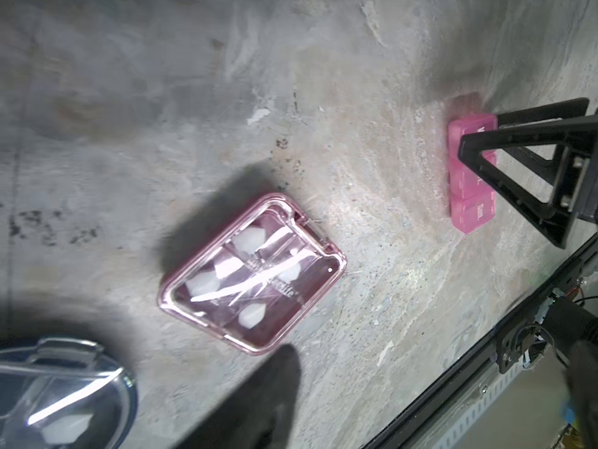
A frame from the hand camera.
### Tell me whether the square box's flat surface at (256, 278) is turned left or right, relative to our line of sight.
Right

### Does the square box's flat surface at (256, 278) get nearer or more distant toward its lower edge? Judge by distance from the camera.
More distant

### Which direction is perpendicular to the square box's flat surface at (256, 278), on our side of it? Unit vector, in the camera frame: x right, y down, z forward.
x=0.29, y=0.36, z=-0.89

